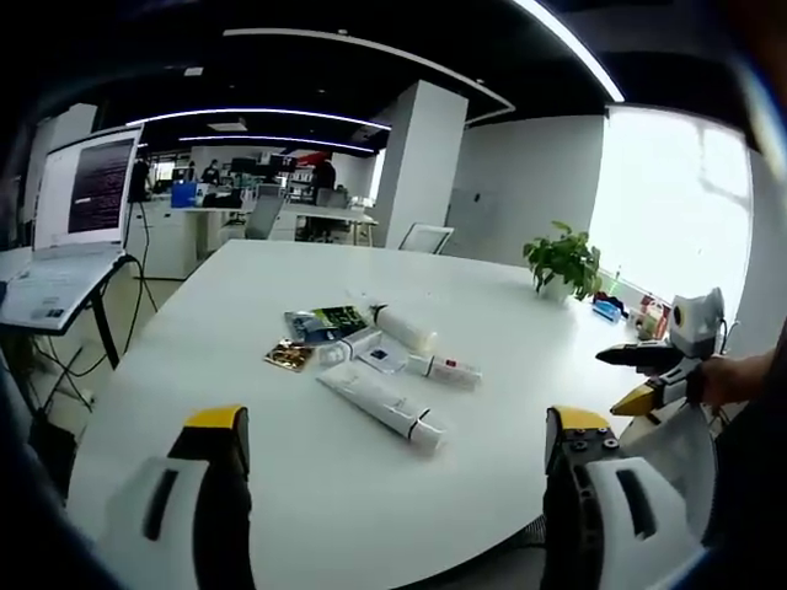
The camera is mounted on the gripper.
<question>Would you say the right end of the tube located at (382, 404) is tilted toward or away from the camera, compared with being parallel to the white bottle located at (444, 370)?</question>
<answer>toward</answer>
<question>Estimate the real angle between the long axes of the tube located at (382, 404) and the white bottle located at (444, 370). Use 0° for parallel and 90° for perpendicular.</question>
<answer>26 deg</answer>
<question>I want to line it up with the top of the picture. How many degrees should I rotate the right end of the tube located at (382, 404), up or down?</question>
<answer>turn it up by 32 deg</answer>
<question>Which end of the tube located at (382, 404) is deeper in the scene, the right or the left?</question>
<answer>left</answer>
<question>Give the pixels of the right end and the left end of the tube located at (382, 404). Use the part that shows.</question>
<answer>(442, 439) and (325, 365)</answer>
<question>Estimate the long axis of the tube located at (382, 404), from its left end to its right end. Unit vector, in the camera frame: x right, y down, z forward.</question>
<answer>x=0.75, y=0.24, z=-0.62</answer>
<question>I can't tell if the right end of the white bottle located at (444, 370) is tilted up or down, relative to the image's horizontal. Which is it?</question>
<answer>down</answer>
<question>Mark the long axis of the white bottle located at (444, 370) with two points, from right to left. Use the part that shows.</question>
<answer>(480, 380) and (408, 360)</answer>
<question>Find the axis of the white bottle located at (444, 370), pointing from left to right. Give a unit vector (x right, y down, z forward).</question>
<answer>x=0.94, y=0.26, z=-0.21</answer>
